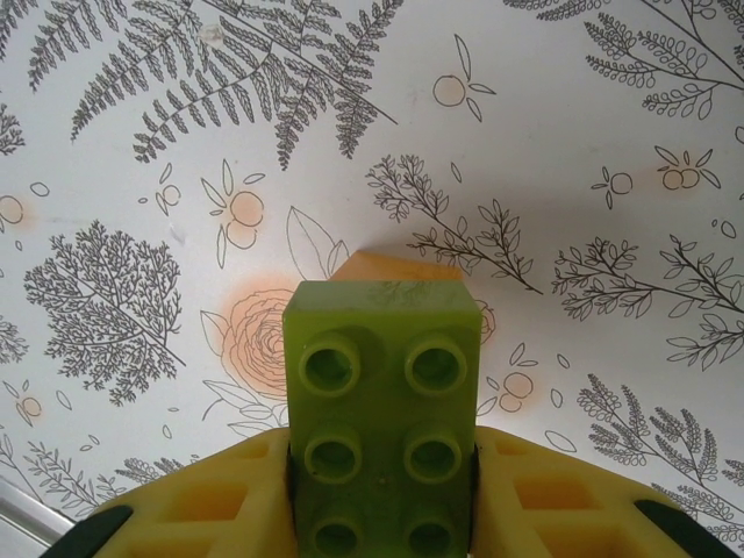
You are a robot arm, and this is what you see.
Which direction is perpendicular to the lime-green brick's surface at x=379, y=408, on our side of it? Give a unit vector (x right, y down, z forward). x=-0.02, y=0.15, z=-0.99
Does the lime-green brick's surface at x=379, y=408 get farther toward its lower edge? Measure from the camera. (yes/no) yes
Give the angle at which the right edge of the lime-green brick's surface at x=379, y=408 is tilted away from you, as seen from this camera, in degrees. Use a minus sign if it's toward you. 0
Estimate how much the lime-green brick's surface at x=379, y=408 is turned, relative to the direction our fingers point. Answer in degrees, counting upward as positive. 16
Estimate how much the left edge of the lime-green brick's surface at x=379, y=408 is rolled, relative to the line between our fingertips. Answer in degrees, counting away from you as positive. 1
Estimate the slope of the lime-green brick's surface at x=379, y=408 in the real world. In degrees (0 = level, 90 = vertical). 9 degrees
